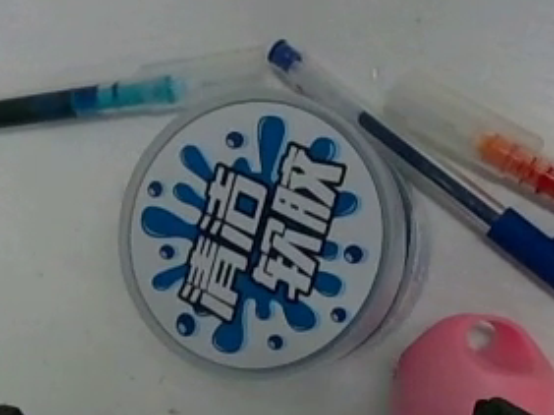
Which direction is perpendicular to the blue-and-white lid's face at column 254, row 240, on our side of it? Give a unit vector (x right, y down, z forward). [-0.29, -0.10, -0.95]
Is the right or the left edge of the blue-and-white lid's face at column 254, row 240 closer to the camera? Right.
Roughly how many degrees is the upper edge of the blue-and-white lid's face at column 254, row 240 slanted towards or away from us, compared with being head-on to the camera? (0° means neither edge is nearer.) 4 deg away.
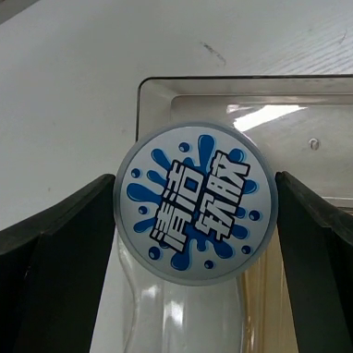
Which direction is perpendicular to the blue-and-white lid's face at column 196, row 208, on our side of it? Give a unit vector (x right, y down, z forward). [-0.19, 0.07, -0.98]
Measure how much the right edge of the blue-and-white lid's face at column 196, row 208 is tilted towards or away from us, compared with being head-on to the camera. 8 deg towards.
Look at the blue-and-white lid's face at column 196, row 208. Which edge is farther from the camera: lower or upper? Lower.
